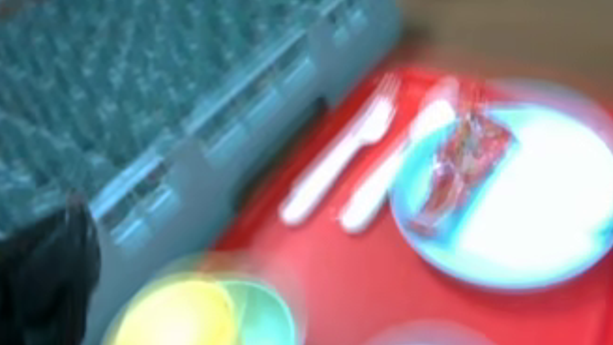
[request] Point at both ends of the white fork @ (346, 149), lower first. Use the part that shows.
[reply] (284, 220) and (404, 82)
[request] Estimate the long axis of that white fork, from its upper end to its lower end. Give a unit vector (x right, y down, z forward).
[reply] x=-0.60, y=0.65, z=-0.45
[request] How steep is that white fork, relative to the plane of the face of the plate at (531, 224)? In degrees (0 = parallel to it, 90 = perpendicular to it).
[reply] 1 degree
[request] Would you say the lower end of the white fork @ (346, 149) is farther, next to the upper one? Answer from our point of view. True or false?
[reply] false
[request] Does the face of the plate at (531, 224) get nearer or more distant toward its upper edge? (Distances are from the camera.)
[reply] more distant
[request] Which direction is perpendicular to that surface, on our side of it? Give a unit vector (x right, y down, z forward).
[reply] x=-0.26, y=-0.69, z=-0.68
